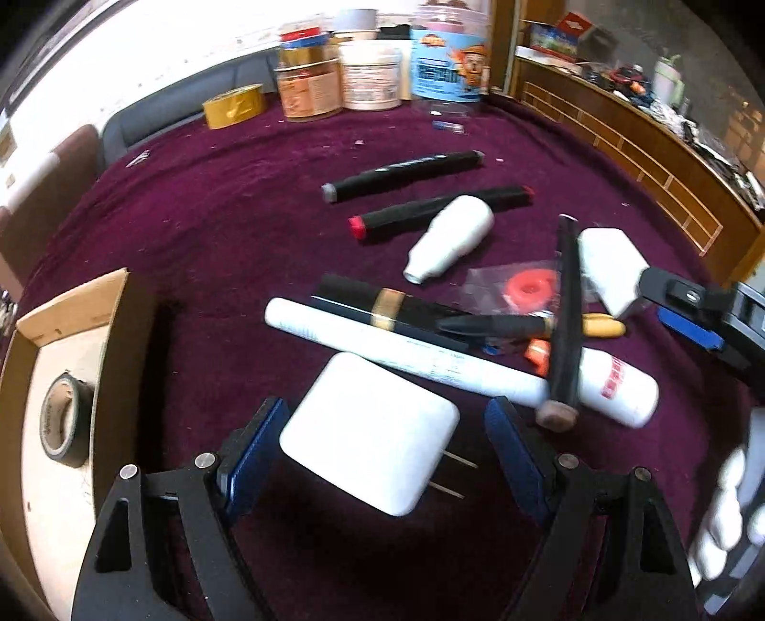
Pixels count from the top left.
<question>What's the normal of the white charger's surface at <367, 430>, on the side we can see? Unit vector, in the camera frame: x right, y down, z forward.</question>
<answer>(0.02, -0.56, -0.83)</answer>
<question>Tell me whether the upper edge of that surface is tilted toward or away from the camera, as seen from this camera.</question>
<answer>Away.</answer>
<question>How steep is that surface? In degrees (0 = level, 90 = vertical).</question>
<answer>2°.</answer>
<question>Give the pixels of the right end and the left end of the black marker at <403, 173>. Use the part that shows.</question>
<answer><484, 156> and <323, 197></answer>
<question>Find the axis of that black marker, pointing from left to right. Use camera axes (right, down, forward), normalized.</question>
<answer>(0.88, -0.41, 0.25)</answer>
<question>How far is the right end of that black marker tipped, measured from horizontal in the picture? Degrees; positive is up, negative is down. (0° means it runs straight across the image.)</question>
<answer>14</answer>
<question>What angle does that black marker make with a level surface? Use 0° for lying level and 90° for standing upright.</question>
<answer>1°.</answer>
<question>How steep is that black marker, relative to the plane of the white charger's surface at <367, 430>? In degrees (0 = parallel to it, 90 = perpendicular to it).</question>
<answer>2°.</answer>
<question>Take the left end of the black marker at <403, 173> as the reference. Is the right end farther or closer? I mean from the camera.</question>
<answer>Farther.</answer>
